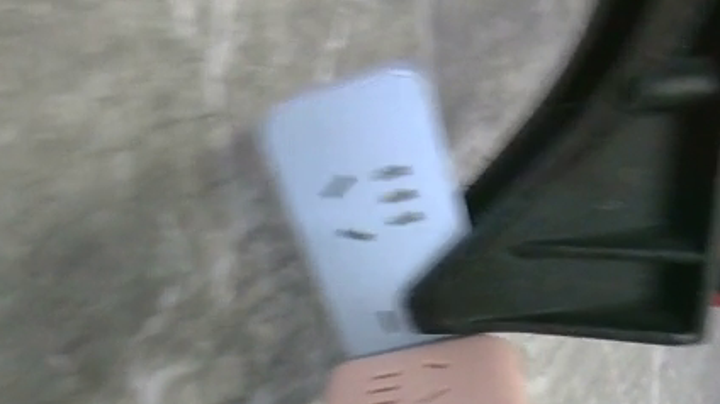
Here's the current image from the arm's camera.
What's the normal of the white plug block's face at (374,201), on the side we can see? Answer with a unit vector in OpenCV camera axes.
x=-0.04, y=0.26, z=-0.97

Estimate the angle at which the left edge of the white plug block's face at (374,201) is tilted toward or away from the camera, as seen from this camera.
away from the camera by 1°

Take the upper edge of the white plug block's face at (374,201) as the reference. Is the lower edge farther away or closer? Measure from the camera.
farther away

